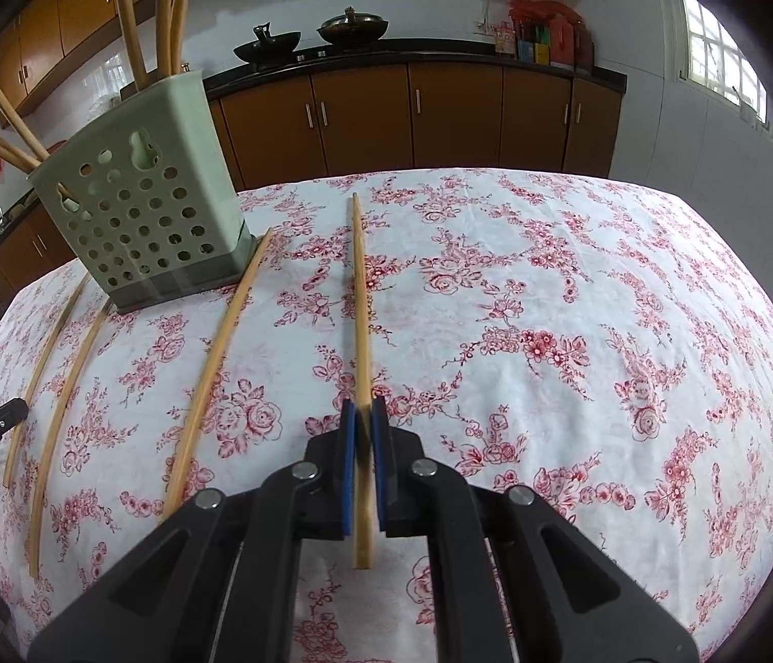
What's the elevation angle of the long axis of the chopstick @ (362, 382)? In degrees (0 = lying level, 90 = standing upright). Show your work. Ends: upper (358, 193); lower (367, 568)
Axis, lower to upper (right, down, forward): x=-0.07, y=-0.77, z=0.64
Up: x=-0.05, y=-0.64, z=-0.77
Result: 0 deg
